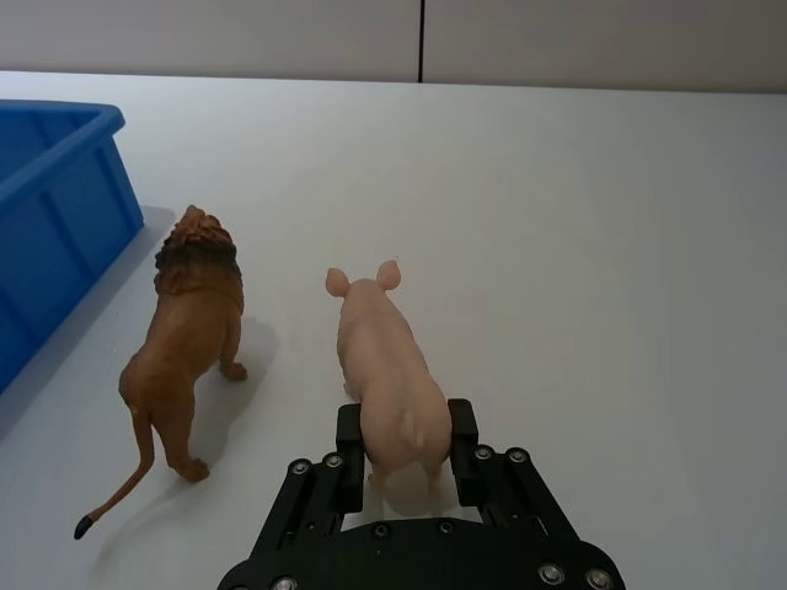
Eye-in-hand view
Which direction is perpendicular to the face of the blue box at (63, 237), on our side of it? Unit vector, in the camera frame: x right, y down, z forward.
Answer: (0.99, 0.13, -0.01)
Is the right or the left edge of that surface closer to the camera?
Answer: Left.
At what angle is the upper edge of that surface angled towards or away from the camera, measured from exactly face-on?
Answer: Towards by 9 degrees.
